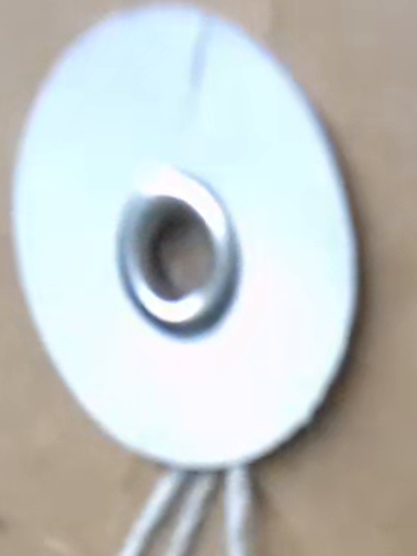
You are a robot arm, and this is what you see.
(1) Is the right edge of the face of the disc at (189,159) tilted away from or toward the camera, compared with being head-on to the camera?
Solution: Toward the camera.
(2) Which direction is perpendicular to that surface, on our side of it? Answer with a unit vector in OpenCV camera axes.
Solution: [-0.47, 0.12, -0.88]
